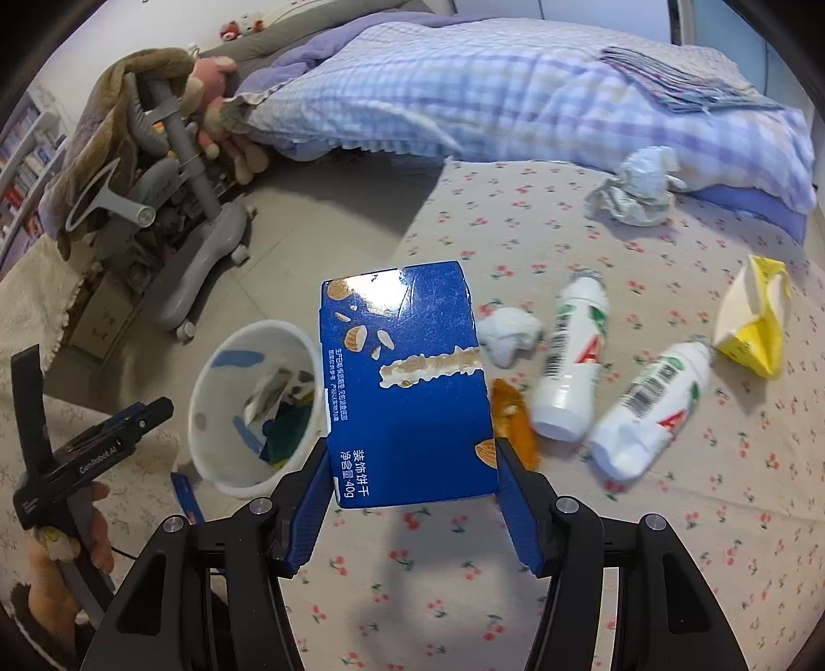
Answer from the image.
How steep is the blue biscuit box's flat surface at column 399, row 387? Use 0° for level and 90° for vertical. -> 15 degrees
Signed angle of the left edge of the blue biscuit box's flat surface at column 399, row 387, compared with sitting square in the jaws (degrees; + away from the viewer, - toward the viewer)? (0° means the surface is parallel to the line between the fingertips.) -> 5
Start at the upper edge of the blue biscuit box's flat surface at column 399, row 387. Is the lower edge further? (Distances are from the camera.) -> No
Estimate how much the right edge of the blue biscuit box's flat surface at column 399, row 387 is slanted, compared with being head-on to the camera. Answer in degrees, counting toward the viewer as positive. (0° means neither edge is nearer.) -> 8
